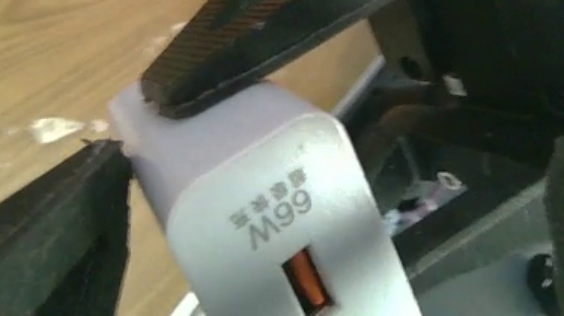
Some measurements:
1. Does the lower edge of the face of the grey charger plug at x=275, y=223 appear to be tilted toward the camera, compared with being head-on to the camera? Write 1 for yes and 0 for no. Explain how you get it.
Normal (right, down, forward): [0.41, 0.34, -0.85]
Result: 0
